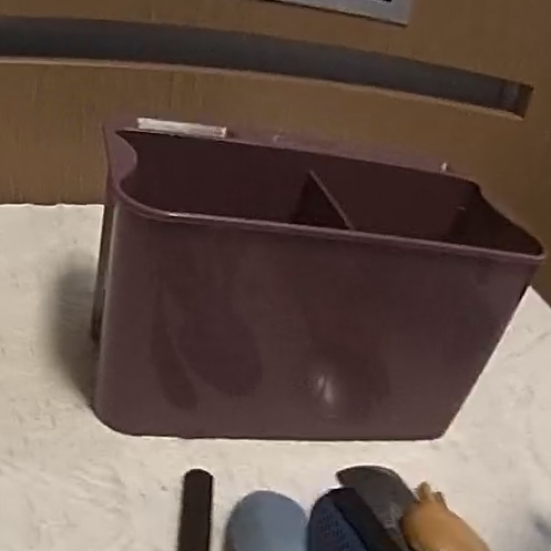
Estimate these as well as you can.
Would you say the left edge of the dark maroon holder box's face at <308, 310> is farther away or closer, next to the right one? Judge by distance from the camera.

closer

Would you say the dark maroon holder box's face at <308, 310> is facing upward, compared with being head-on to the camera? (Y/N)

N

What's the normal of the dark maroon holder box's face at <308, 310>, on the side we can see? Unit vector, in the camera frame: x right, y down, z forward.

(0.25, 0.57, -0.79)

